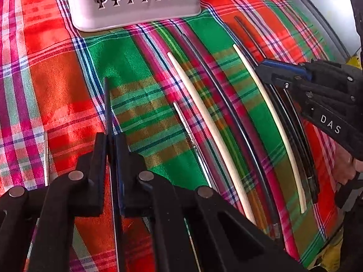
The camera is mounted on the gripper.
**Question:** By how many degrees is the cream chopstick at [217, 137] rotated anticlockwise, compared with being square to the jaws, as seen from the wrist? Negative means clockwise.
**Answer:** 28

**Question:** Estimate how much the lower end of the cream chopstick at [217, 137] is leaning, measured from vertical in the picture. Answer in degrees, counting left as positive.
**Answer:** -26

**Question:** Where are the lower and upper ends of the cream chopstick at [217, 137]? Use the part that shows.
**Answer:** [252, 225] and [168, 52]

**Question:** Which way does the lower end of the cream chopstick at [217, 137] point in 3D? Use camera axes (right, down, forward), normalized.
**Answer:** [0.46, 0.89, -0.05]

